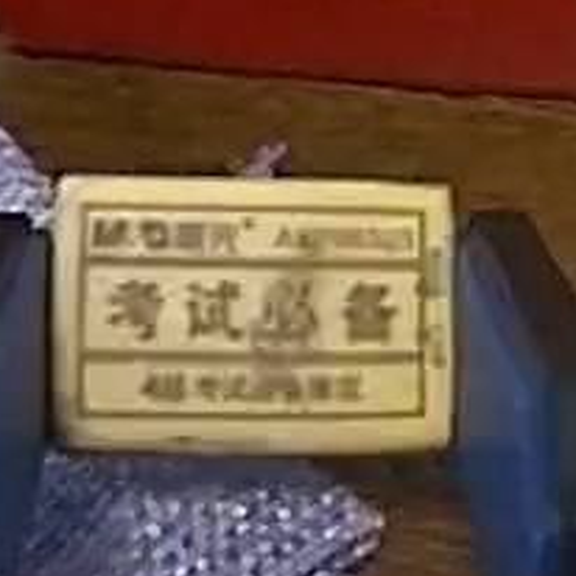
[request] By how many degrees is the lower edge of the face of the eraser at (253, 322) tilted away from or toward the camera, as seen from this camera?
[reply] 4° toward the camera
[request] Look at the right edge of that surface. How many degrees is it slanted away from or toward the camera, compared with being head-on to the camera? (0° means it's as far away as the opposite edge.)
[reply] 2° away from the camera
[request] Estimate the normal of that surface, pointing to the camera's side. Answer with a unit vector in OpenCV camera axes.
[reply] [0.05, -0.08, -1.00]
